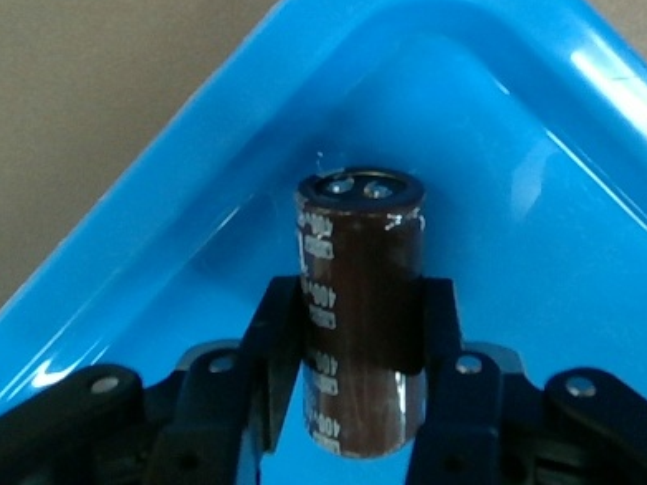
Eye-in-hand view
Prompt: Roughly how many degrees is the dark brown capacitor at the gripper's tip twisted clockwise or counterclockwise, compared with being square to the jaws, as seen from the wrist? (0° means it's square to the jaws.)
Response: CCW by 2 degrees

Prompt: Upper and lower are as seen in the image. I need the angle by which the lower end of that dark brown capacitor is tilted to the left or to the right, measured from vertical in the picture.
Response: right by 4 degrees

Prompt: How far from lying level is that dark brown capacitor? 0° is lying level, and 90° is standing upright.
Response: 1 degree

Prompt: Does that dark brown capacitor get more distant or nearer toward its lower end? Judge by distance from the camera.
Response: more distant

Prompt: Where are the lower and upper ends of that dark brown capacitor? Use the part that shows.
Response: (373, 457) and (353, 167)

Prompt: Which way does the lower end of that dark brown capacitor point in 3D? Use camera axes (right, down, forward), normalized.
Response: (0.08, 0.92, 0.39)

